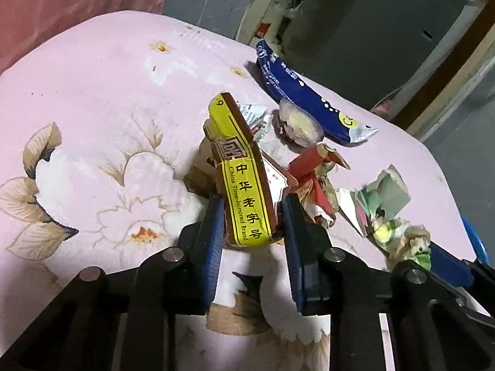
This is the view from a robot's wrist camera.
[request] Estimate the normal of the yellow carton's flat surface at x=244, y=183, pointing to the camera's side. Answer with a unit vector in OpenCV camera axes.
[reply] [-0.08, -0.05, -1.00]
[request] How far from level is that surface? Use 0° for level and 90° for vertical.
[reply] 44°
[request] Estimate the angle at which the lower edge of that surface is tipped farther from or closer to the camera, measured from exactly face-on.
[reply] 3° closer
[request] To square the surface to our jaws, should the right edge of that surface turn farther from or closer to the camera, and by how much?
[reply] turn it 4° farther from the camera
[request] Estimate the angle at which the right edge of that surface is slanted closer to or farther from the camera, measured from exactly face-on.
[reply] 5° closer
